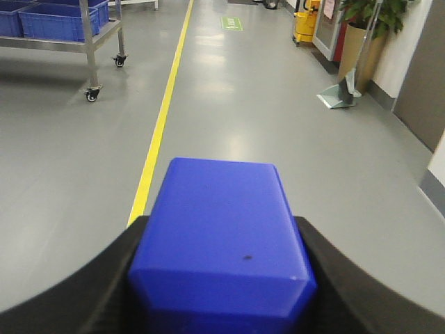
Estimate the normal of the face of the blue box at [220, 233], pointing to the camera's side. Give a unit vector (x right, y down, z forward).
x=0.06, y=-0.90, z=-0.43

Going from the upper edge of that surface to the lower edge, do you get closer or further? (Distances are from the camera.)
closer

